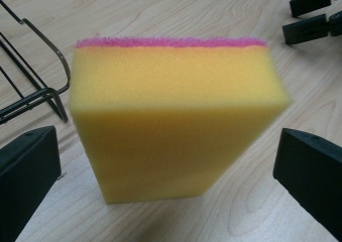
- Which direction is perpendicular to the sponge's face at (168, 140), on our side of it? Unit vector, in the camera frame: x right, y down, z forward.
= x=0.16, y=0.83, z=-0.54
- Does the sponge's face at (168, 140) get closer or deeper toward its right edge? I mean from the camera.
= deeper
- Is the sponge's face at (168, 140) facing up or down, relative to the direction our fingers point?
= down
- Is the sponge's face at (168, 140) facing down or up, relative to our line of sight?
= down
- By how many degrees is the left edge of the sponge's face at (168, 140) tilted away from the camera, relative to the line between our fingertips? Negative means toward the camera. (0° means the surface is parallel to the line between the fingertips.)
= -5
